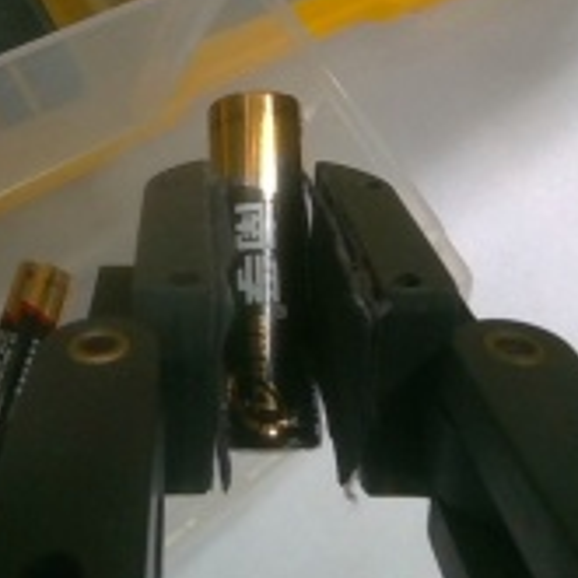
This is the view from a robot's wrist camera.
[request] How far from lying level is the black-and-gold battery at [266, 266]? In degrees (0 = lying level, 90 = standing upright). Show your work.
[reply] Ends: upper [259, 93]; lower [273, 447]
Axis, lower to upper (right, down, forward): (-0.04, -1.00, -0.02)
Up: (0.40, -0.24, -0.89)
Result: 14°.
